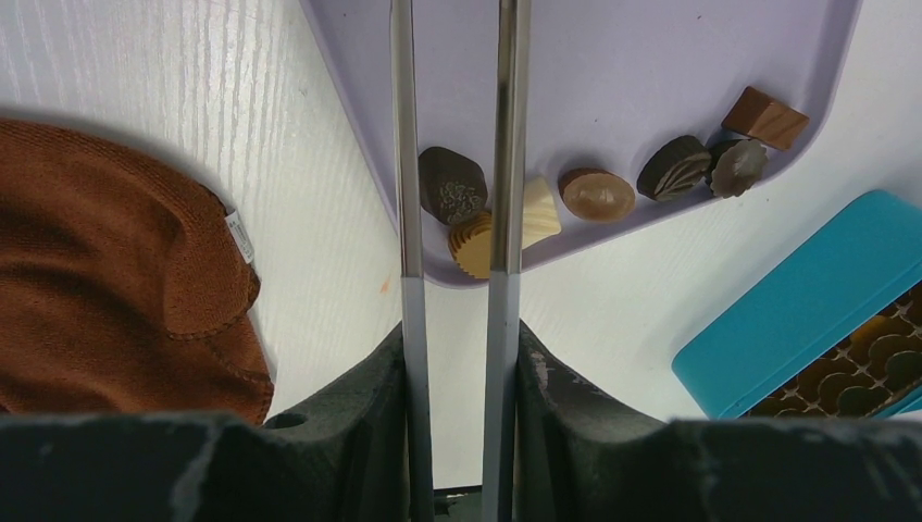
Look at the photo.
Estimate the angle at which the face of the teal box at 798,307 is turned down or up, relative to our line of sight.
up by 19 degrees
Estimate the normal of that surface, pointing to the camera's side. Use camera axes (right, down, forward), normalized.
[-0.77, -0.37, -0.52]
